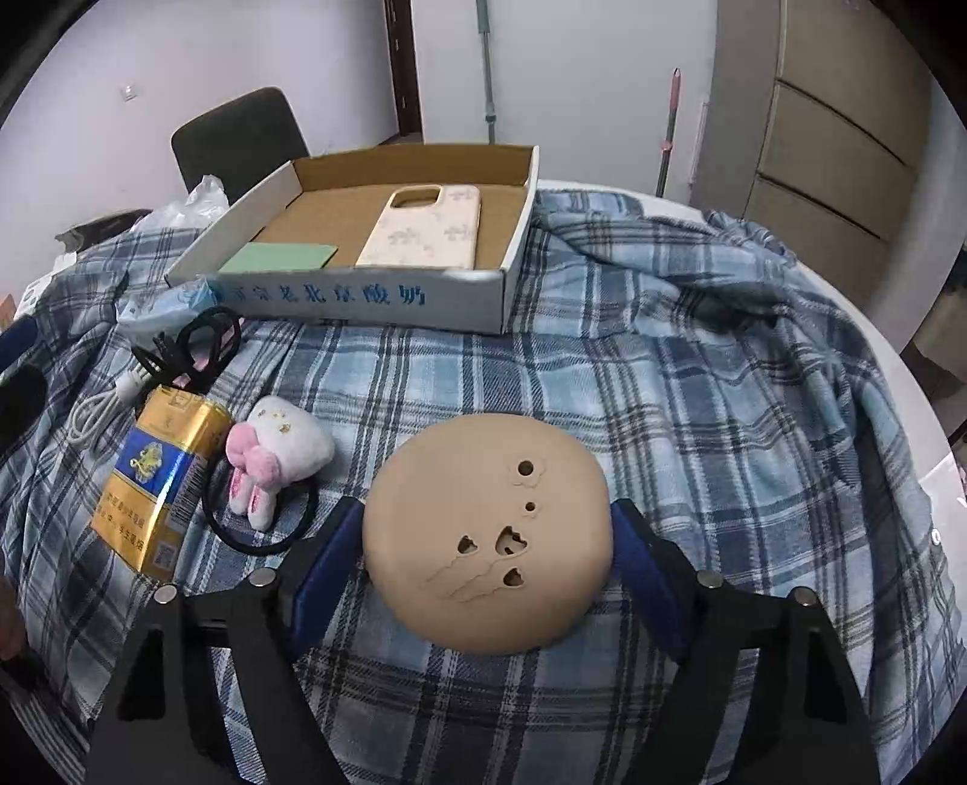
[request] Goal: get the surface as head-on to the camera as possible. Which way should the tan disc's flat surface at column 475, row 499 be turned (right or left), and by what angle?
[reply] turn it 4° right
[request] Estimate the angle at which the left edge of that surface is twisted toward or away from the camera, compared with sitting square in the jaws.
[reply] 3° away
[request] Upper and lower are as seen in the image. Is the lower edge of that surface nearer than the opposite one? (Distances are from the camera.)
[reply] yes
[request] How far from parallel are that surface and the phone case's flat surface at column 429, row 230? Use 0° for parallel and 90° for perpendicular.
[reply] 3°
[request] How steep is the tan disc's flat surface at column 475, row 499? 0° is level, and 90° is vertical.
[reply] 1°
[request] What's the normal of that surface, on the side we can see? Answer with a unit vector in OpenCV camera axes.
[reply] (-0.04, -0.60, -0.80)
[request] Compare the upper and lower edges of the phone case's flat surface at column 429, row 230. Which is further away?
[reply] upper
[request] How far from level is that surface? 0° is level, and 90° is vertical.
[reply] 4°
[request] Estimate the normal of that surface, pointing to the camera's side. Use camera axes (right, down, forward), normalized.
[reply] (-0.02, -0.56, -0.83)
